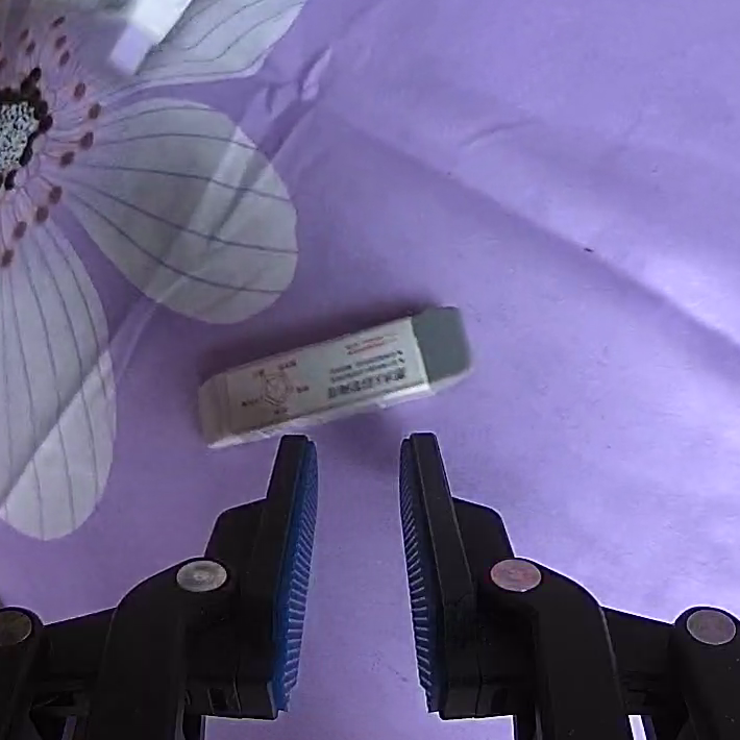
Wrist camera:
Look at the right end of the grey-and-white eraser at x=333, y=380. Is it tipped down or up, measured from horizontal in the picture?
up

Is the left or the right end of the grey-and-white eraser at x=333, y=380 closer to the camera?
right

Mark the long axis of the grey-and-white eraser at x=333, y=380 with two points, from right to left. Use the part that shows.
x=469, y=341 and x=196, y=417

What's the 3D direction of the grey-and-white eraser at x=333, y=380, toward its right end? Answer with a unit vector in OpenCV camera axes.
(0.95, -0.27, -0.18)

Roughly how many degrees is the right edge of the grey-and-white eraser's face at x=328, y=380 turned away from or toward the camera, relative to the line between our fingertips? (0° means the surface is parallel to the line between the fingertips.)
toward by 14 degrees

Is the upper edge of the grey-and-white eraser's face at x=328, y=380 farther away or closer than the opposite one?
farther away

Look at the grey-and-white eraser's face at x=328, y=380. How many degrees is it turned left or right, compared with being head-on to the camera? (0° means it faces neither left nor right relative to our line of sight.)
left by 17 degrees

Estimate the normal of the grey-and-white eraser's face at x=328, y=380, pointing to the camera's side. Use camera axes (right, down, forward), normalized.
(-0.23, -0.19, -0.95)

